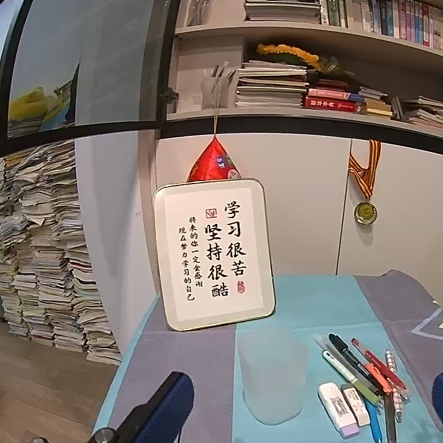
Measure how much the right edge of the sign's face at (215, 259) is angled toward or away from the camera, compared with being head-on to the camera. 4 degrees away from the camera.
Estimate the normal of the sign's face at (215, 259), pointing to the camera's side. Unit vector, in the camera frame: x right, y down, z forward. (0.09, -0.16, -0.98)
